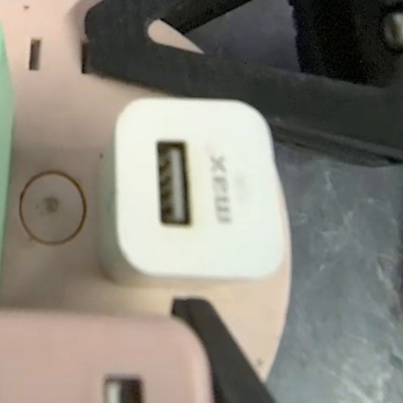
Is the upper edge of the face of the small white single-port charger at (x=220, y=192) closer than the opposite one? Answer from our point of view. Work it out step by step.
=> Normal (right, down, forward): [0.30, -0.26, -0.92]
Result: No.
